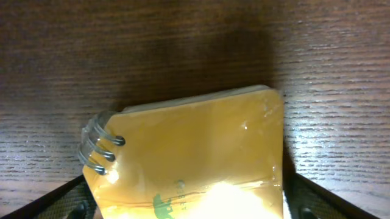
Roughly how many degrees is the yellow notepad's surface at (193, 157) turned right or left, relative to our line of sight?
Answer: 3 deg left
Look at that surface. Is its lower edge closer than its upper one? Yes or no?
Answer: No
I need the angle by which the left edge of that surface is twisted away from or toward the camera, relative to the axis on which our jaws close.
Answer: 2 deg away from the camera
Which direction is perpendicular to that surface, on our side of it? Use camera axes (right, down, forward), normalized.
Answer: [-0.03, 0.22, -0.98]
